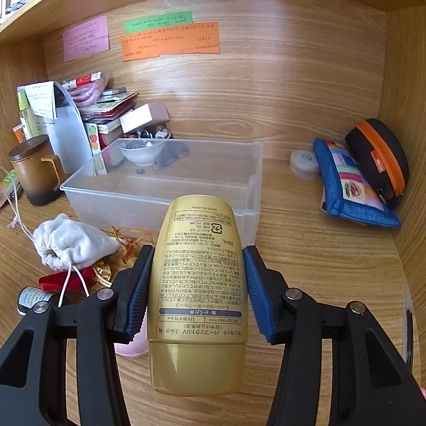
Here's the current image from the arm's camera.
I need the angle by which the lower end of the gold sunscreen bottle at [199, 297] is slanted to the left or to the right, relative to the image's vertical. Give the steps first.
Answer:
Ends: lower [193, 396]; upper [204, 195]
Result: 3 deg left
